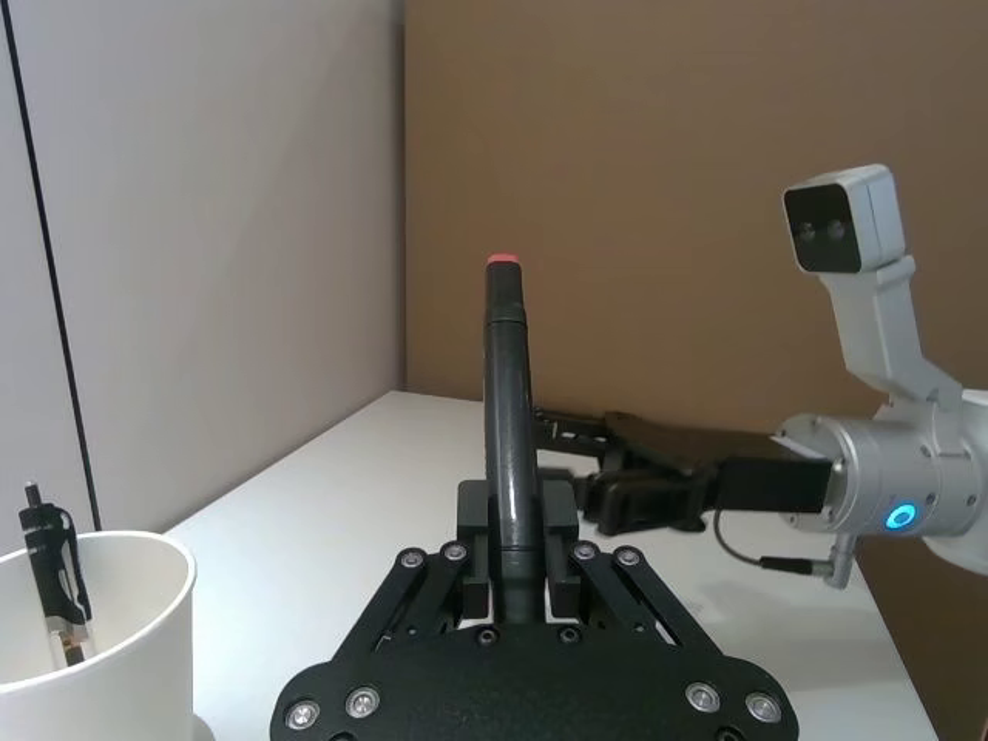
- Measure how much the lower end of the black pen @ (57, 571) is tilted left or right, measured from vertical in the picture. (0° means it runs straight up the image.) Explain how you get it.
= Ends: lower (81, 661); upper (33, 482)
Result: 15 degrees right.
